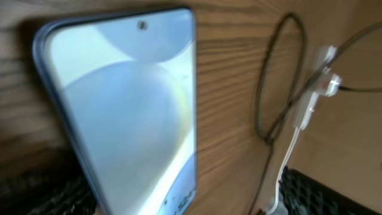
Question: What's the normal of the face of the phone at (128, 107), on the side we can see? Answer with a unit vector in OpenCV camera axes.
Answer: x=0.79, y=0.28, z=-0.55

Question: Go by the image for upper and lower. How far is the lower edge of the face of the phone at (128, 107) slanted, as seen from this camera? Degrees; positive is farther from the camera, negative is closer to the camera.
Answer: 20

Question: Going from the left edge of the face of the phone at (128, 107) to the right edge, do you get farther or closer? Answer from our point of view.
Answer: Farther.

